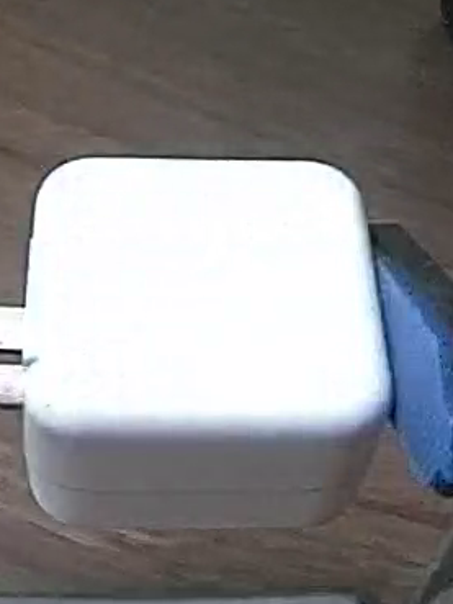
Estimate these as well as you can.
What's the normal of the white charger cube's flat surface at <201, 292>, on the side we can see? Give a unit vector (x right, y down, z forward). x=0.05, y=-0.56, z=-0.83
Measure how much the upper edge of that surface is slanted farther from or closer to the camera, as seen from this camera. 35 degrees farther.
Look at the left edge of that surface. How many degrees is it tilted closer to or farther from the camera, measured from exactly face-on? 2 degrees closer.
